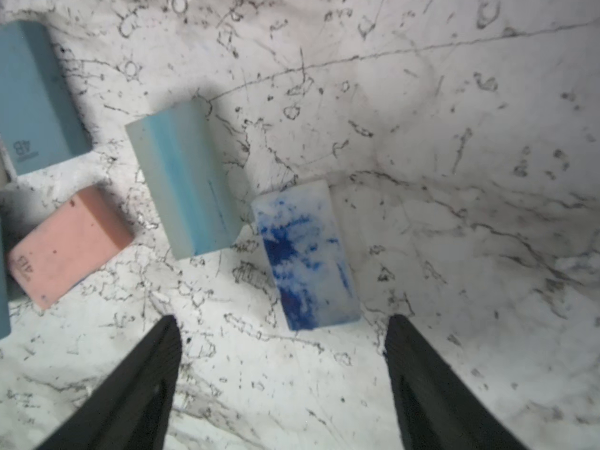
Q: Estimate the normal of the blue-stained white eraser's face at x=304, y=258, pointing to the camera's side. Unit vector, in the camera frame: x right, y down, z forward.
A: x=-0.10, y=0.38, z=-0.92
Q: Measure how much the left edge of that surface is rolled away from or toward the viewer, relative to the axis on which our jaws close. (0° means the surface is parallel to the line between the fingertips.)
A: Away by 8°
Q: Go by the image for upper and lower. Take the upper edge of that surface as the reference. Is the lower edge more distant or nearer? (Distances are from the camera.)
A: More distant
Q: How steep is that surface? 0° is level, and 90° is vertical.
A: 0°
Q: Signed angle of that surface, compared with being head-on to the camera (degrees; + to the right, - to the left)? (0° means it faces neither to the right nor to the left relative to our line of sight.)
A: -6
